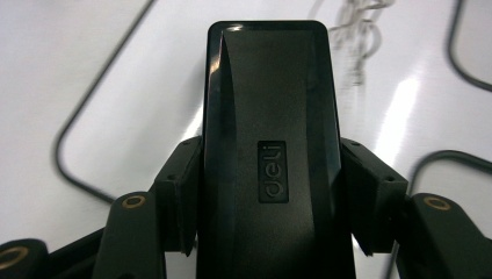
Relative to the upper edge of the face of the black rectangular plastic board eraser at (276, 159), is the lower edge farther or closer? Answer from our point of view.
closer
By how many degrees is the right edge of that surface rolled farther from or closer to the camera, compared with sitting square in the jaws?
0°
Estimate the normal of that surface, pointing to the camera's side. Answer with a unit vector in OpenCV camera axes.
[0.01, -0.29, -0.96]
